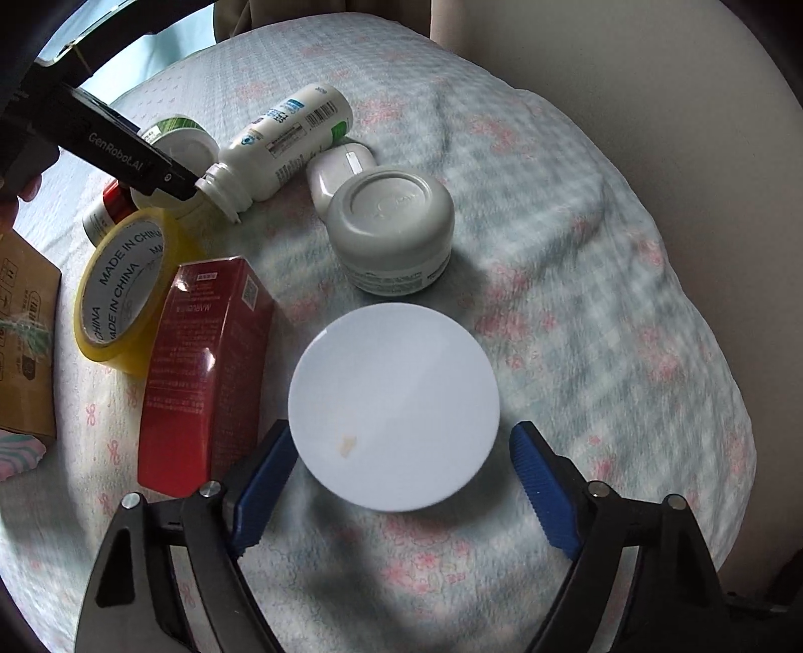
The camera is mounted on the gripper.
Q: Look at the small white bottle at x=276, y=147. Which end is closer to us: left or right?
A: left
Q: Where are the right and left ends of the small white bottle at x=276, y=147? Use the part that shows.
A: x=344, y=97 and x=216, y=206
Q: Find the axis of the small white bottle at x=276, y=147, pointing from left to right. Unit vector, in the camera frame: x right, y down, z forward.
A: (0.65, -0.75, 0.13)
